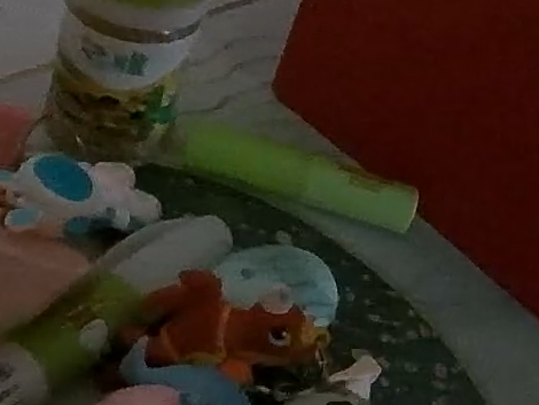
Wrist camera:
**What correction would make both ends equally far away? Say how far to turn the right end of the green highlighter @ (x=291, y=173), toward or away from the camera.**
turn it 5° toward the camera

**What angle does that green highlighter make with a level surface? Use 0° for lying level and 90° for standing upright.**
1°

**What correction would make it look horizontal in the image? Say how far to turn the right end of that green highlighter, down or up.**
turn it 19° up

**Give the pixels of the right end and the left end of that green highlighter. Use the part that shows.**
(x=414, y=215) and (x=168, y=132)

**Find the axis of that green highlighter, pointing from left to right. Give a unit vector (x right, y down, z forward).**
[0.95, 0.32, 0.07]

